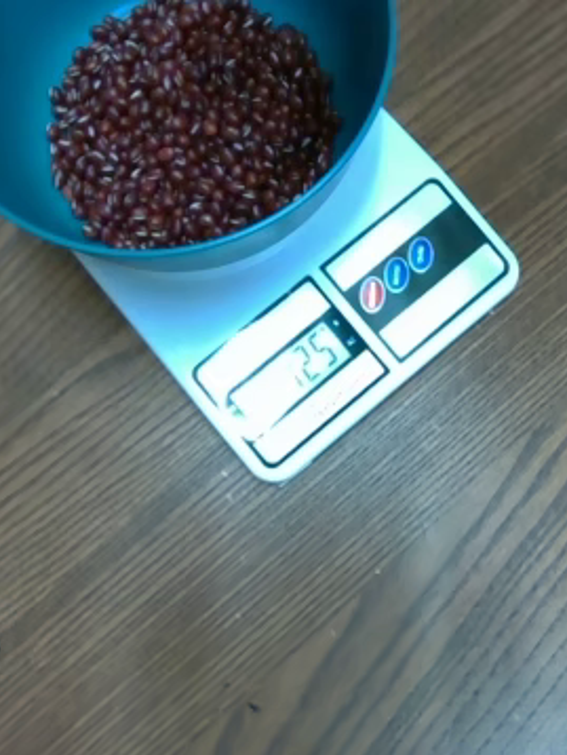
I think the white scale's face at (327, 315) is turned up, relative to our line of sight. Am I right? yes
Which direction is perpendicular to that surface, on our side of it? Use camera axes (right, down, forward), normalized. (-0.01, -0.12, -0.99)
